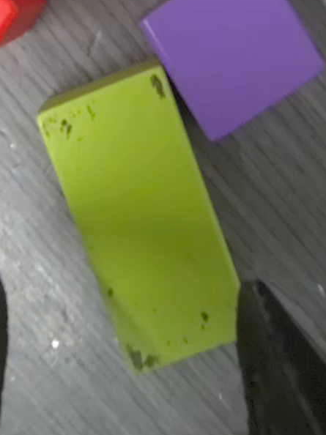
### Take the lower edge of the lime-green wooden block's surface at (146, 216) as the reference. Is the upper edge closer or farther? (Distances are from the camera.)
Closer.

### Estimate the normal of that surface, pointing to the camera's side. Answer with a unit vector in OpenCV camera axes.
[0.03, 0.42, -0.91]

